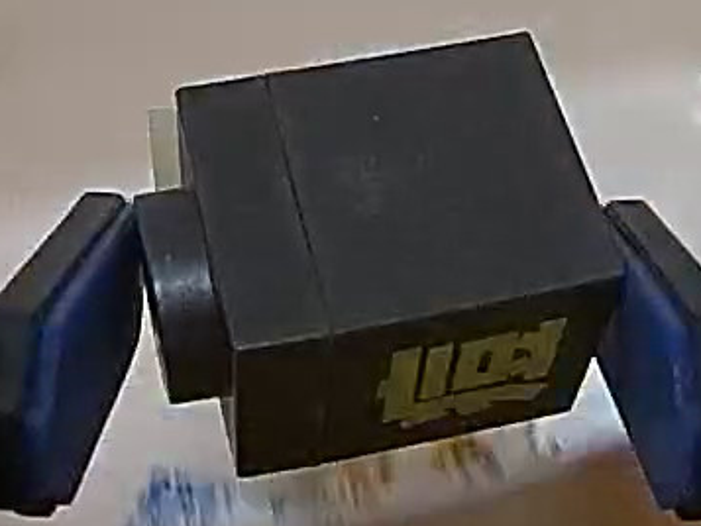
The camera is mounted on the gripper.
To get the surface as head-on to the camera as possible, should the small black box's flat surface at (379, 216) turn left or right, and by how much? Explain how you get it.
Normal (right, down, forward): (0.03, -0.52, -0.86)
Result: Turn it 3 degrees left.
